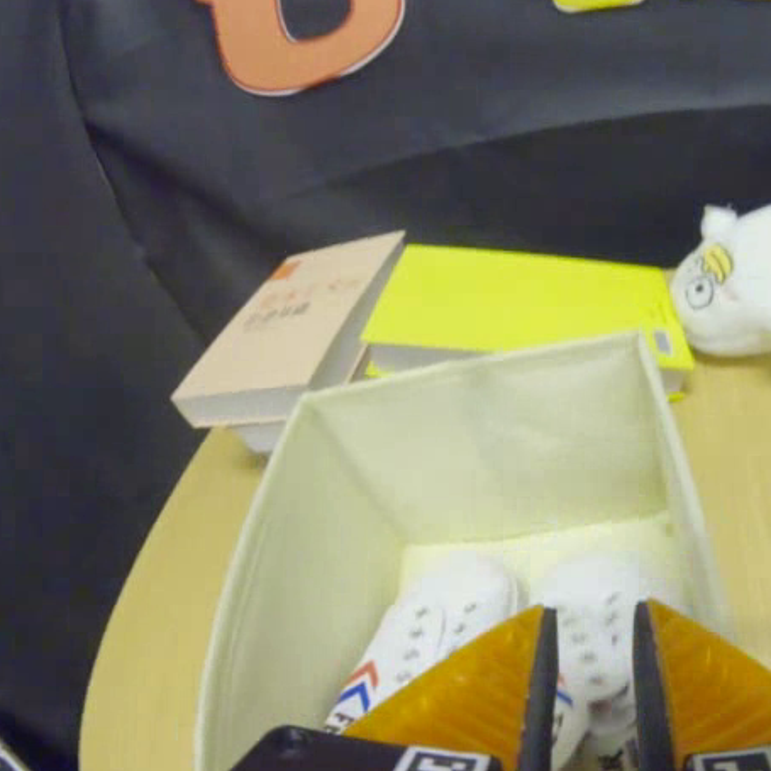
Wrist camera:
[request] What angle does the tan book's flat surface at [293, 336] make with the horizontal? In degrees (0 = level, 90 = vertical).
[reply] 4°
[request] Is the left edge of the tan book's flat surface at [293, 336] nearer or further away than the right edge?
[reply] Further away
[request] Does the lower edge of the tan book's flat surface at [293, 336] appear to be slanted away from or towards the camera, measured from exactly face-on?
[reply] Towards the camera
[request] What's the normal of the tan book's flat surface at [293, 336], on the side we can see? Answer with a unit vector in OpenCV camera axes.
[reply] [-0.39, -0.71, -0.58]
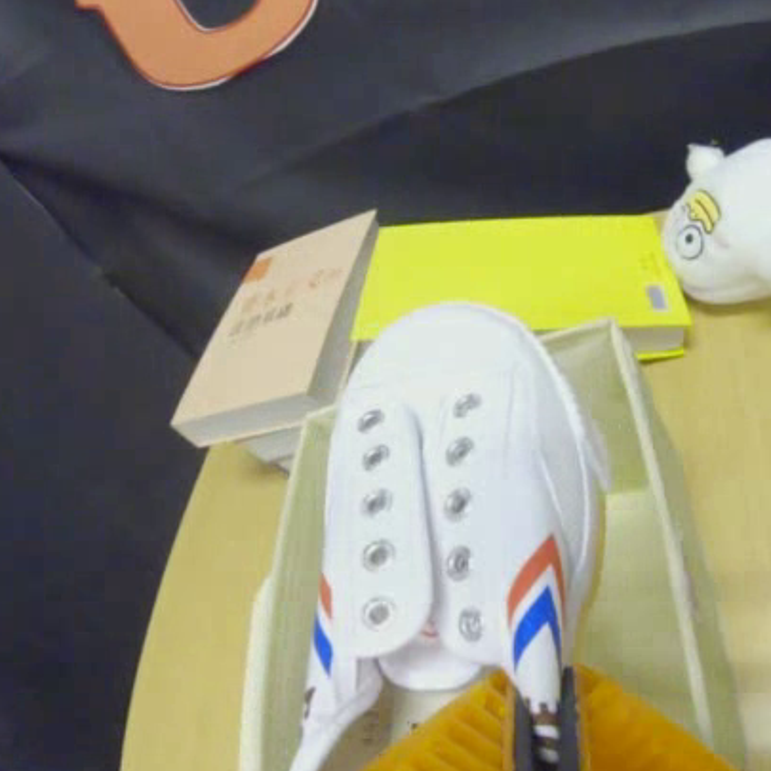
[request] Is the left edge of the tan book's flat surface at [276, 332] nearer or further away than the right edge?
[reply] Further away
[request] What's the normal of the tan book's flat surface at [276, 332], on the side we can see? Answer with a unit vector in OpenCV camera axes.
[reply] [-0.50, -0.59, -0.63]
